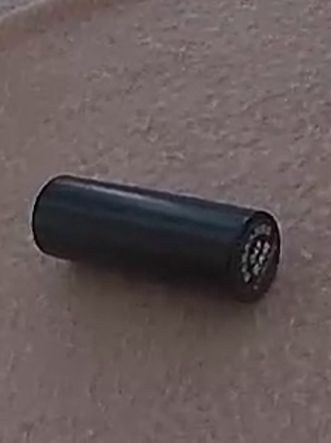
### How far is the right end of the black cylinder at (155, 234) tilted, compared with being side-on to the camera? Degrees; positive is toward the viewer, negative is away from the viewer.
39

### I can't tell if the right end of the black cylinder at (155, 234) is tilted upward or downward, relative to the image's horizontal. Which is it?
downward

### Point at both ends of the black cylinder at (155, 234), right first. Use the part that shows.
(279, 258) and (33, 209)

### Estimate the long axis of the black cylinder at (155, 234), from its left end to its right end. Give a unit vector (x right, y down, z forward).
x=0.77, y=0.15, z=-0.62

